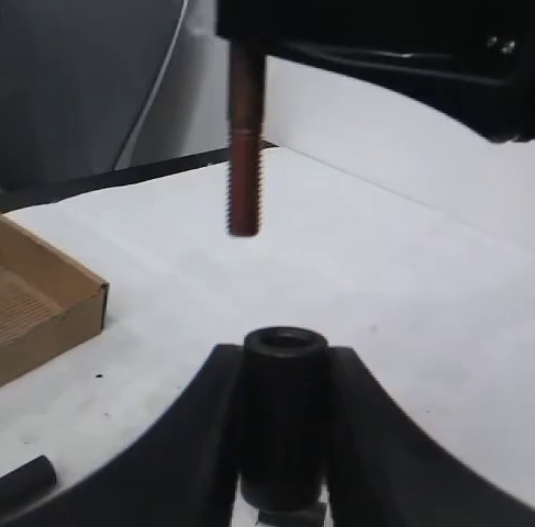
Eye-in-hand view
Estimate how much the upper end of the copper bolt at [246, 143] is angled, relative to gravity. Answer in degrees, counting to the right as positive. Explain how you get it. Ends: upper [248, 44]; lower [243, 236]
Axis, lower to upper (right, down, forward): [0.04, -0.91, -0.42]
Up: [0.15, -0.85, -0.51]
Result: -6
